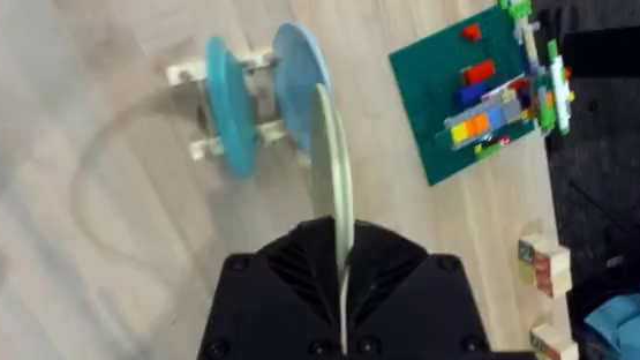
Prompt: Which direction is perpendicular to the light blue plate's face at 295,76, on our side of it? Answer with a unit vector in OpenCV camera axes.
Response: [-0.85, 0.32, -0.42]

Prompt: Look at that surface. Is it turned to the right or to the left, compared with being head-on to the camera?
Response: Left

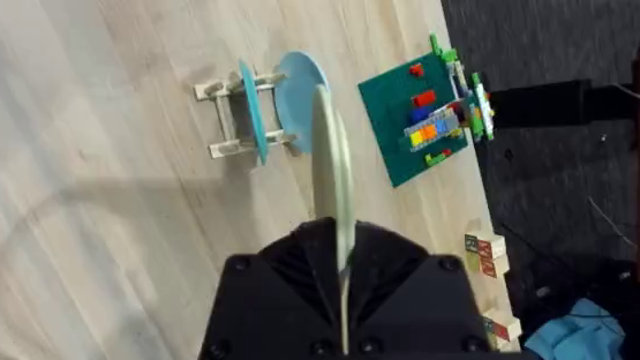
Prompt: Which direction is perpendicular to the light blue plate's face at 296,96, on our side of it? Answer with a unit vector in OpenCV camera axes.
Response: [-0.79, 0.24, -0.56]

